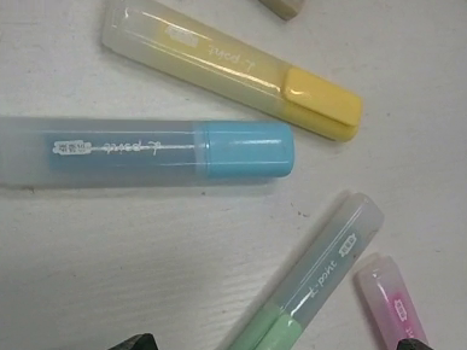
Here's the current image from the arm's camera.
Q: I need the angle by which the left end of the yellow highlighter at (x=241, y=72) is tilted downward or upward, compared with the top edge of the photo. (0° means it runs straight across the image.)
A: 24 degrees upward.
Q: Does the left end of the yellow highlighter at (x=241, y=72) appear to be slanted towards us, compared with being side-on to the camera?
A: Yes.
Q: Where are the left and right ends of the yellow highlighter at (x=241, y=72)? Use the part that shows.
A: (x=106, y=13) and (x=359, y=125)
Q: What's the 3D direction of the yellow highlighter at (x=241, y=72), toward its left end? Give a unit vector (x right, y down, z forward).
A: x=-0.92, y=-0.30, z=-0.24
